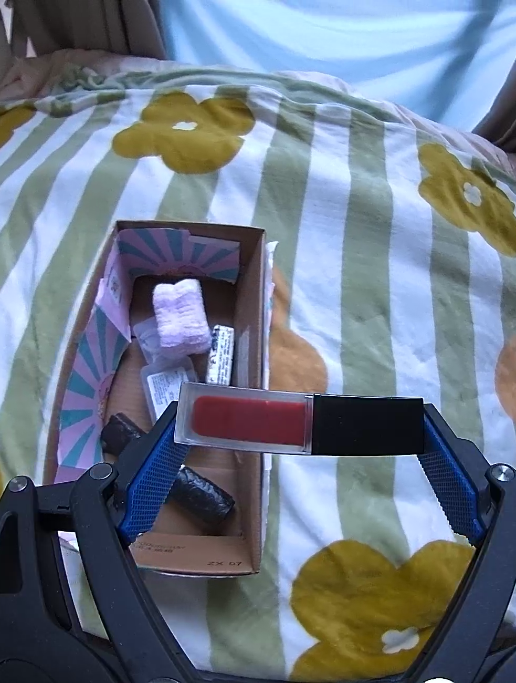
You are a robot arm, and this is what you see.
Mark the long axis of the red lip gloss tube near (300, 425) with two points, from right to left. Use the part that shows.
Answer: (424, 428) and (176, 411)
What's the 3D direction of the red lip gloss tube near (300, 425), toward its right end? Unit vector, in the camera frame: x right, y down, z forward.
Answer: [0.99, 0.09, -0.06]
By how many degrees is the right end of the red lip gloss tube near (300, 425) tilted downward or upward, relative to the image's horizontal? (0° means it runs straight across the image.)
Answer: Down by 4 degrees.
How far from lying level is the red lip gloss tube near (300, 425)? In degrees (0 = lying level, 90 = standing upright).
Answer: 4 degrees.
